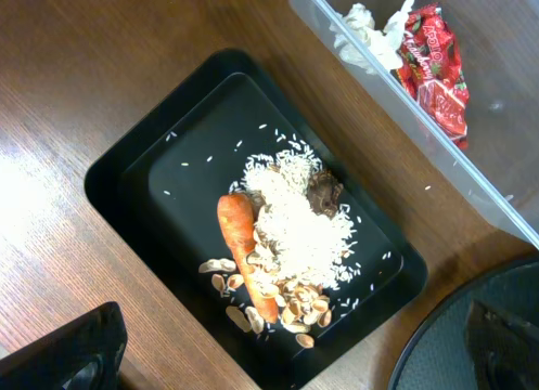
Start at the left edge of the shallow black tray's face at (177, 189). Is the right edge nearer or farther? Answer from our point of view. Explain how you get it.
Normal (right, down, forward): x=-0.08, y=0.09, z=-0.99
Result: Nearer.
